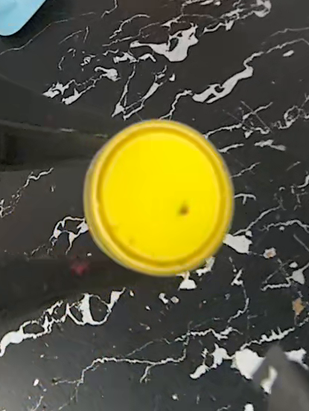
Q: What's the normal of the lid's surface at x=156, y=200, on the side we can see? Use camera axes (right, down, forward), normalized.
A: (0.12, -0.03, -0.99)
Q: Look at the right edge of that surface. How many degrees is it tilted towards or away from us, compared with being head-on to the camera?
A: away from us by 7°
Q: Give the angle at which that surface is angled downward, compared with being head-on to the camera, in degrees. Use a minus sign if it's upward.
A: -2
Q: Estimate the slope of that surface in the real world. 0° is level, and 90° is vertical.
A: 20°
